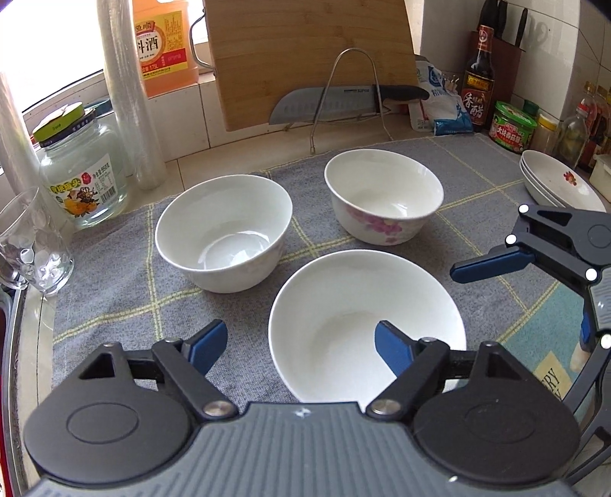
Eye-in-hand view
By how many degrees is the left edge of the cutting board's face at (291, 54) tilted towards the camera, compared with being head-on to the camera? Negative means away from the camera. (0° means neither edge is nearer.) 27
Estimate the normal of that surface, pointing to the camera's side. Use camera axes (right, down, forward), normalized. x=0.48, y=0.37, z=-0.80
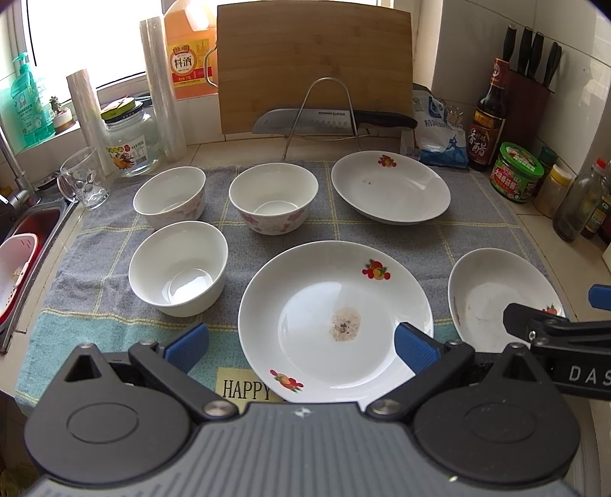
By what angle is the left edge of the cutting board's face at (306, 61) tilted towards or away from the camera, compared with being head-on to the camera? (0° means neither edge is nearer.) 7 degrees towards
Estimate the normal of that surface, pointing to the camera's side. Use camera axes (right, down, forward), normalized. x=0.12, y=0.47, z=-0.87
